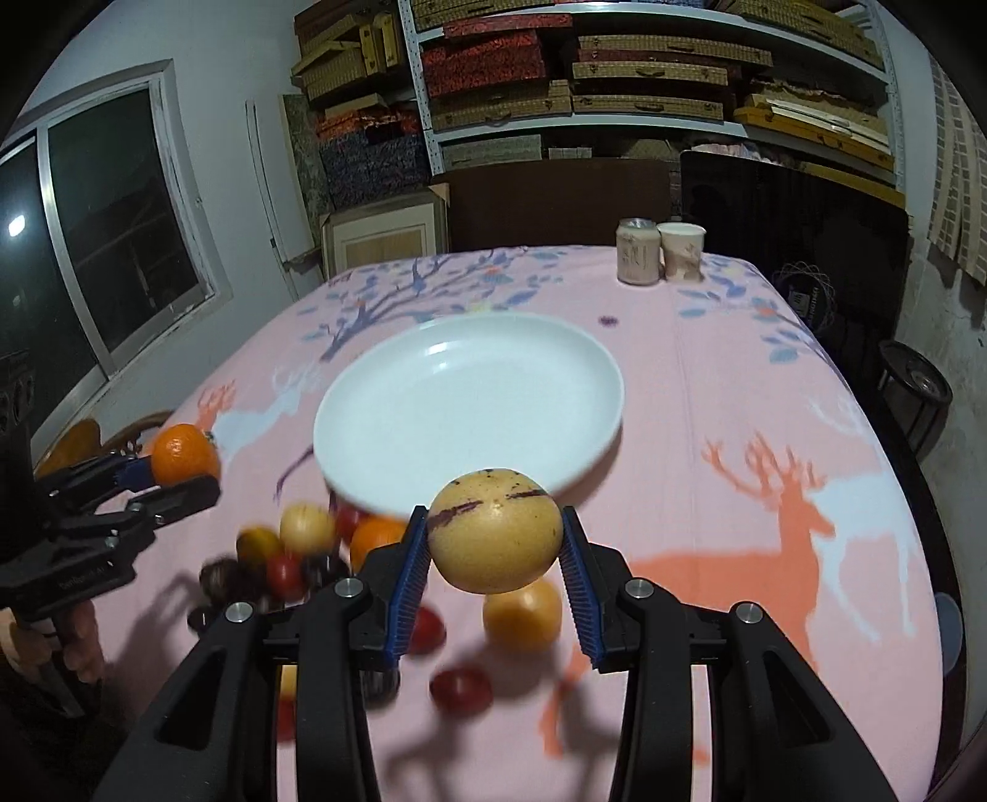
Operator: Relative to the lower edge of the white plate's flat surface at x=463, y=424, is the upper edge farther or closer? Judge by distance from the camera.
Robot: Farther
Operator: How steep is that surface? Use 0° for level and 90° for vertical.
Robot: 1°
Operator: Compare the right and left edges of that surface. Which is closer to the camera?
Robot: Right
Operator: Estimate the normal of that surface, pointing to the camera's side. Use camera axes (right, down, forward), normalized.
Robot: (-0.13, -0.78, -0.61)
